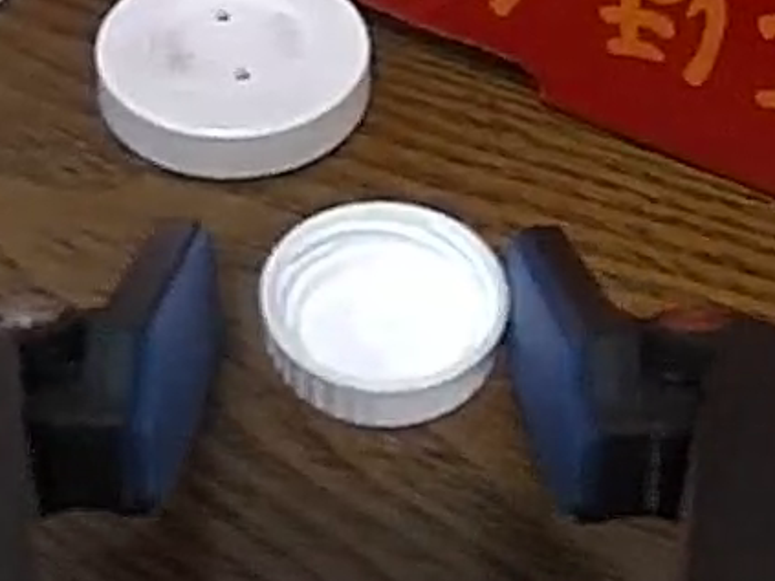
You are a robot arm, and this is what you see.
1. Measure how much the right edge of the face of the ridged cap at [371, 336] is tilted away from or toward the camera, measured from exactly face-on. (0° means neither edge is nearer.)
2 degrees toward.
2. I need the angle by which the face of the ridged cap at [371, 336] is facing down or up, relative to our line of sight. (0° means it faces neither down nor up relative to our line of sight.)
1 degree up.
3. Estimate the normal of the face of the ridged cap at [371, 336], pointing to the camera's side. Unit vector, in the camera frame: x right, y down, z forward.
(-0.03, -0.04, -1.00)
